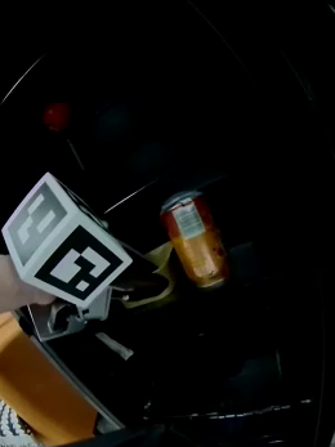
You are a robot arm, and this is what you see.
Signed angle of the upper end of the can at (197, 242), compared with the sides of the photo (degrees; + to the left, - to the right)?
22
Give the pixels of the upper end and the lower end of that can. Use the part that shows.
(177, 195) and (215, 287)
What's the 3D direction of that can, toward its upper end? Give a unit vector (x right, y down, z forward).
[-0.43, -0.90, -0.02]
